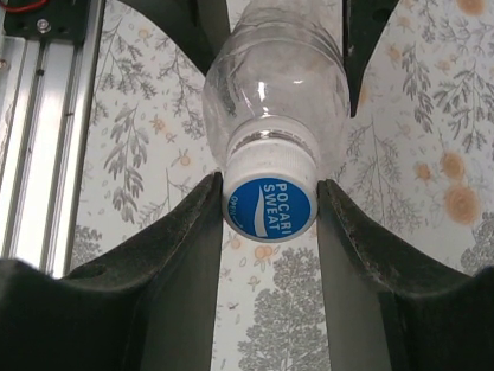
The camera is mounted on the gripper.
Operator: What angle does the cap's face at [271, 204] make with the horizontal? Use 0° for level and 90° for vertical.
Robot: 46 degrees
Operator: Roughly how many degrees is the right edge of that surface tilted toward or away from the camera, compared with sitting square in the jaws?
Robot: 1 degree away
